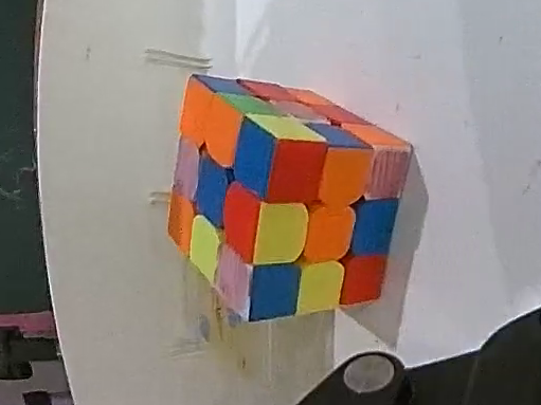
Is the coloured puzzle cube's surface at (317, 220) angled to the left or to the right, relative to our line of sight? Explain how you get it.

Normal (right, down, forward): (0.54, 0.39, -0.75)
Result: To the right.

